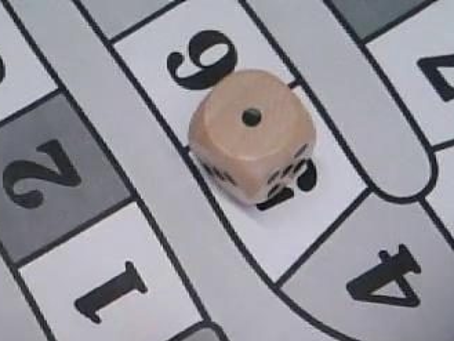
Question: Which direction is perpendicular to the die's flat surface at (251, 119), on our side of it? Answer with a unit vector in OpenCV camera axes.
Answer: x=-0.06, y=-0.35, z=-0.93

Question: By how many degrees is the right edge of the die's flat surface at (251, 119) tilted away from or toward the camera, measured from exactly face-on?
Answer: 2 degrees toward

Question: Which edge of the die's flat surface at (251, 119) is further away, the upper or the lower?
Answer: upper

